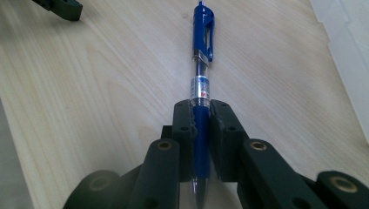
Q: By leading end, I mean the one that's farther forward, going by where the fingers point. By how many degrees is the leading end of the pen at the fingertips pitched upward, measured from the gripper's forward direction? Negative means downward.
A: 49
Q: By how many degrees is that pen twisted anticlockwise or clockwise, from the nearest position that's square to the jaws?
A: 3 deg clockwise
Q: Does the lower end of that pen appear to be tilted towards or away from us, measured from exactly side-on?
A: towards us
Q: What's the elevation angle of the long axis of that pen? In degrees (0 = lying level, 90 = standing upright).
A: 2 deg
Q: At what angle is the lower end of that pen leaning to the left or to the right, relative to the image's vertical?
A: 0 deg
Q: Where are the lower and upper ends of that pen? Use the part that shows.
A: 200,208 and 202,1
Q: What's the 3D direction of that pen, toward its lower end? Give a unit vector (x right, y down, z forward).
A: (-0.04, 0.92, -0.40)
